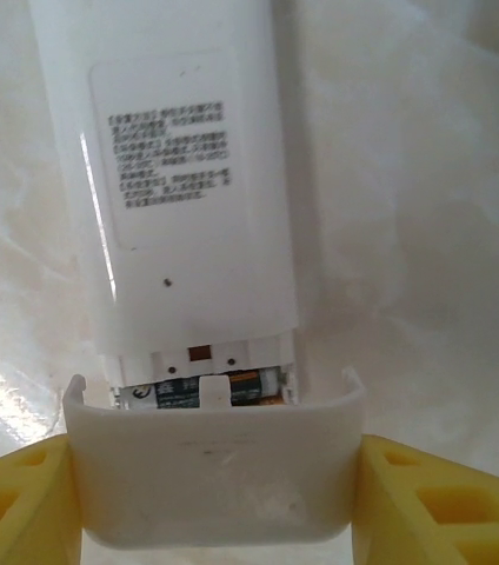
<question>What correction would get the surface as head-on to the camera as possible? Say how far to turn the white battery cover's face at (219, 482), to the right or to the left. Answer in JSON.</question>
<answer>{"turn": "left", "degrees": 5}</answer>
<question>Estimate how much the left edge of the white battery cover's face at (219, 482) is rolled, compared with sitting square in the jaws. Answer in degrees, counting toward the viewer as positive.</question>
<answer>2</answer>
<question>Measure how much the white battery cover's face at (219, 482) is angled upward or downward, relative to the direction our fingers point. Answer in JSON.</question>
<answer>{"direction": "up", "degrees": 12}</answer>
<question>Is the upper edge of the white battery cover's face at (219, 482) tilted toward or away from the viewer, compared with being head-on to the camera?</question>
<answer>toward</answer>
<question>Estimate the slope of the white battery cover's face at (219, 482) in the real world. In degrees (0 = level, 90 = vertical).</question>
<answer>2°</answer>
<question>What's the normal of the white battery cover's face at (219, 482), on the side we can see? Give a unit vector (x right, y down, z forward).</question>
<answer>[0.13, 0.23, -0.97]</answer>
